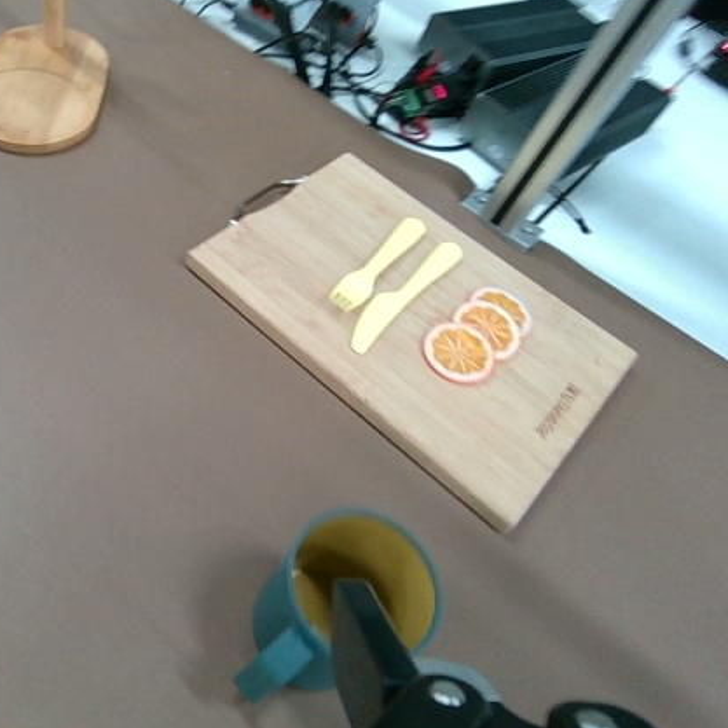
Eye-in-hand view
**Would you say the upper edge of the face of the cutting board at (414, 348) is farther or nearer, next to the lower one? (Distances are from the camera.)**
farther

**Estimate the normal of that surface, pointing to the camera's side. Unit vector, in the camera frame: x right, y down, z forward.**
[0.35, -0.56, -0.75]

